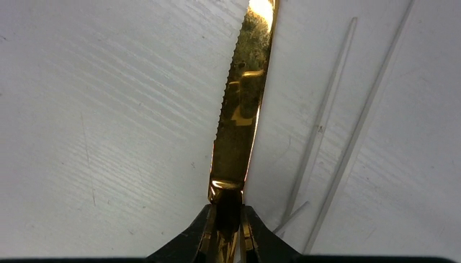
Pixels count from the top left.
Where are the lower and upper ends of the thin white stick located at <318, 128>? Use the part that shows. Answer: <285, 222> and <356, 17>
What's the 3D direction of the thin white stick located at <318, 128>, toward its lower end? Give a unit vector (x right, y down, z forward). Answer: (-0.26, 0.96, 0.12)
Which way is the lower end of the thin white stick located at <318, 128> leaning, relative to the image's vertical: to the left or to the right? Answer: To the left
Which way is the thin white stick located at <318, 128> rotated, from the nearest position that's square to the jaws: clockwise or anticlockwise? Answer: Clockwise
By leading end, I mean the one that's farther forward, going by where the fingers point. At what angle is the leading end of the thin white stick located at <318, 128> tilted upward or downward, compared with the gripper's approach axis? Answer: Upward by 56 degrees
